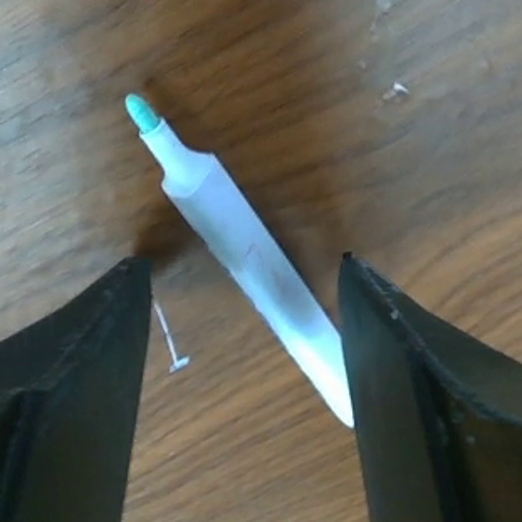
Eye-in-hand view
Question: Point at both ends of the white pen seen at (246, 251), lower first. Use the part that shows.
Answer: (367, 413) and (130, 95)

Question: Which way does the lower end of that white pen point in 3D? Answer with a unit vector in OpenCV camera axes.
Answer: [0.49, 0.66, 0.57]

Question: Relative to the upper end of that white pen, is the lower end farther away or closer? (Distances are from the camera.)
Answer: farther away

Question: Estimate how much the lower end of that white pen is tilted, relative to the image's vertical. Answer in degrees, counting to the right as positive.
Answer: 37

